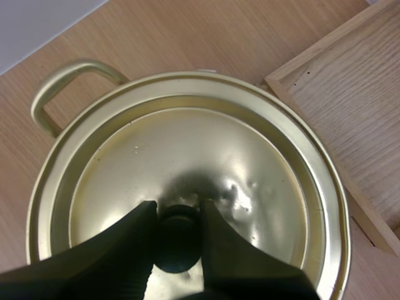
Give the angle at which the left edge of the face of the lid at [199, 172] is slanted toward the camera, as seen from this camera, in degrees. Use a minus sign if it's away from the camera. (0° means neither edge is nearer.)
-4
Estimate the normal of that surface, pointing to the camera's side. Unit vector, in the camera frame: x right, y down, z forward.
[-0.07, -0.02, -1.00]
